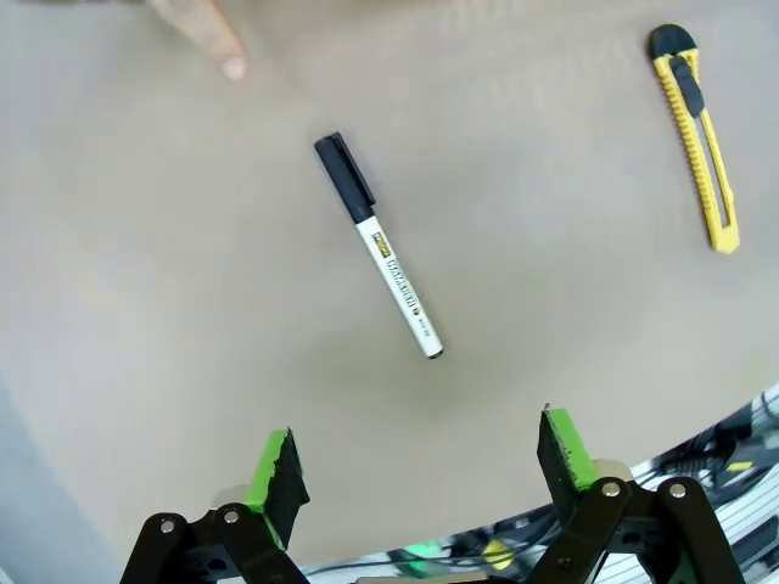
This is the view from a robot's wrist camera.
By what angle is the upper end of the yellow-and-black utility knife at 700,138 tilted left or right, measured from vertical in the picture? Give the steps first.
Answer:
Ends: upper 659,26; lower 726,253
Result: Left by 16 degrees.
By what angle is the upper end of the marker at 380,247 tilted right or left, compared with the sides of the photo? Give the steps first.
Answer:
Ends: upper 324,137; lower 436,357
Result: Left by 27 degrees.
